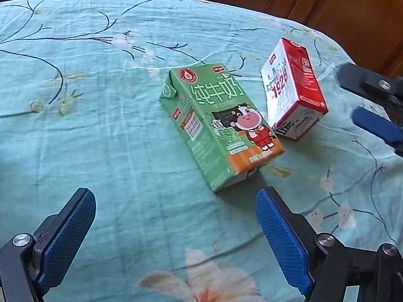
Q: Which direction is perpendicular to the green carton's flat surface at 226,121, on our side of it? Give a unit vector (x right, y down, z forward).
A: x=0.32, y=-0.46, z=-0.83
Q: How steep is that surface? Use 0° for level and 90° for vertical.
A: 2 degrees.
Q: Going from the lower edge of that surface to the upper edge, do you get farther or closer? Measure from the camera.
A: Farther.
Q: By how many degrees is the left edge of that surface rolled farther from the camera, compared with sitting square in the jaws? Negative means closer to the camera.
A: -12
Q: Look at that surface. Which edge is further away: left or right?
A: The right edge.
